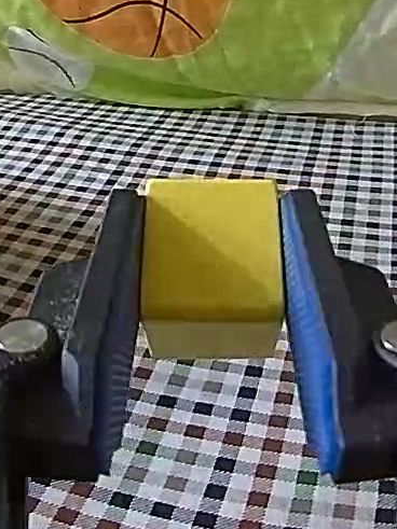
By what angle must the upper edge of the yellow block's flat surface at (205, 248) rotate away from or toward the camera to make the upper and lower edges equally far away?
Turn it toward the camera by 22°
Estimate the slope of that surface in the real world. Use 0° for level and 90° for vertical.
34°
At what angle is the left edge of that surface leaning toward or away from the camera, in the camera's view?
0°
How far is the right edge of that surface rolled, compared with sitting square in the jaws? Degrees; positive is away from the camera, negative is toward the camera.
-1
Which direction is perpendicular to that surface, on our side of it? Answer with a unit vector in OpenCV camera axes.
x=-0.02, y=-0.35, z=-0.94
